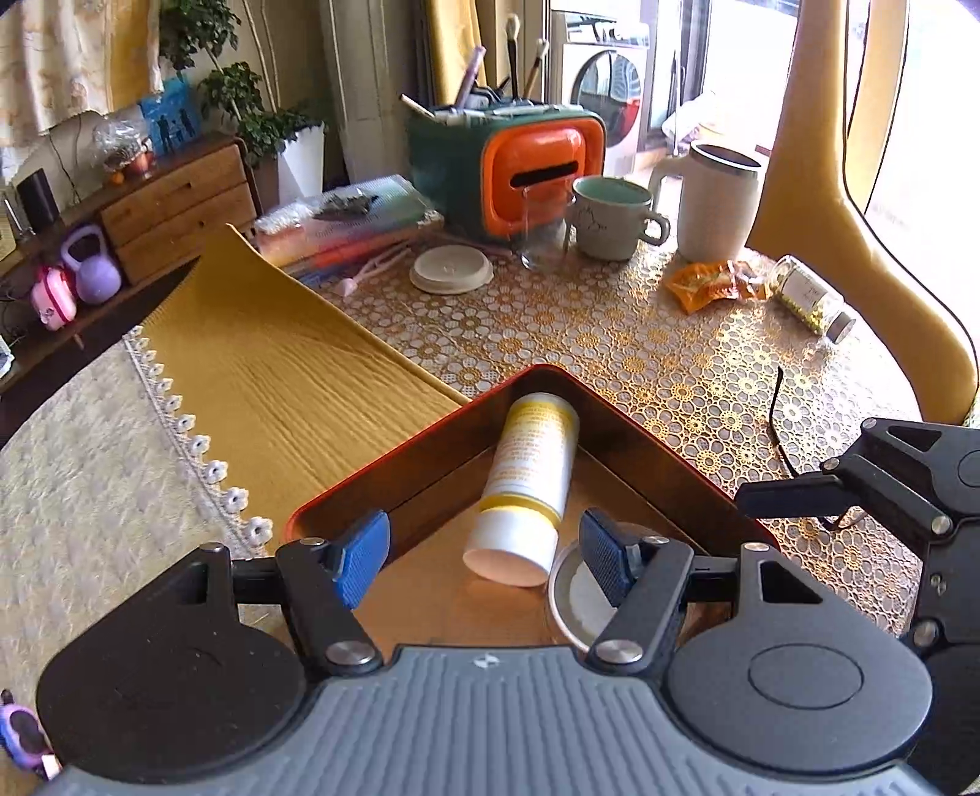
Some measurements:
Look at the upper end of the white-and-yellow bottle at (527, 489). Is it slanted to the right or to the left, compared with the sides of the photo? right
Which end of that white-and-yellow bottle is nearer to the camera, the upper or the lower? lower
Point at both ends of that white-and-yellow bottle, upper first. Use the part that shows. (552, 394) and (500, 583)
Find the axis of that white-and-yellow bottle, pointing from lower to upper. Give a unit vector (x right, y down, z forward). [0.27, -0.73, 0.62]
